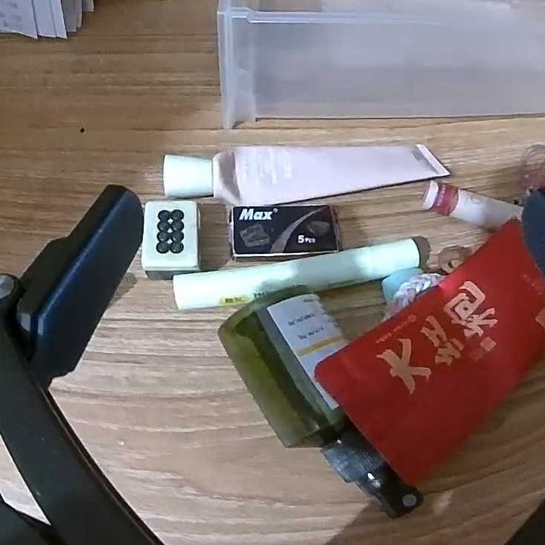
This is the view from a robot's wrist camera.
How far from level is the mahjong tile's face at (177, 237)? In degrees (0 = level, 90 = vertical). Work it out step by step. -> Normal (right, down, forward): (0.00, -0.42, -0.91)
Up: (0.01, -0.42, -0.91)
Result: 0°
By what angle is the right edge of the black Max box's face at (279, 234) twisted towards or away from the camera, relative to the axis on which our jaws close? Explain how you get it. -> Normal (right, down, forward): (0.03, -0.42, -0.91)
Line between the fingertips: (0.99, 0.03, -0.11)
Result: 7° away
